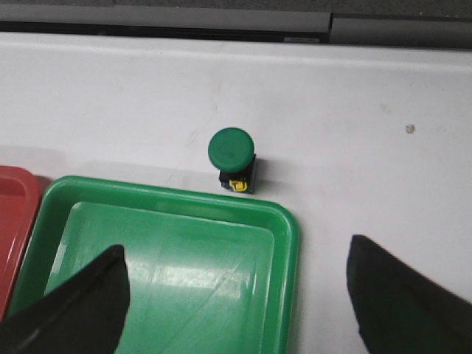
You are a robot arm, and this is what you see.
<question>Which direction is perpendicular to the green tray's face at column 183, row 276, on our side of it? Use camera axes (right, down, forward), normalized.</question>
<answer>x=-0.11, y=-0.31, z=-0.94</answer>
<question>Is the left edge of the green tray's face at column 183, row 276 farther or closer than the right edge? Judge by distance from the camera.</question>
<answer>farther</answer>
